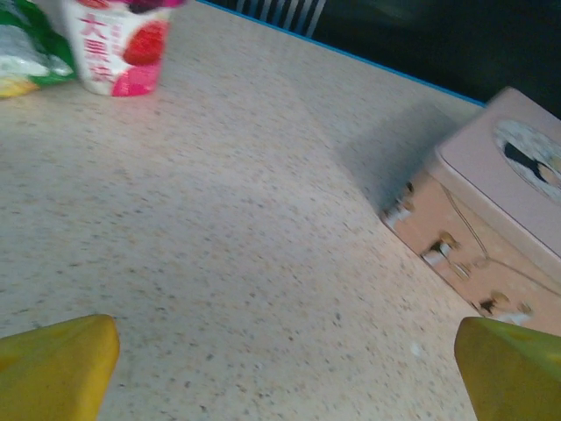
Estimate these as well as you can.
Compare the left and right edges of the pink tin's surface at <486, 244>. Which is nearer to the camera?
Right
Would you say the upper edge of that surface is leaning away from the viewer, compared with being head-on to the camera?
No
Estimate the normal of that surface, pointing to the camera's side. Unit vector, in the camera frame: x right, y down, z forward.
[-0.68, 0.45, -0.58]
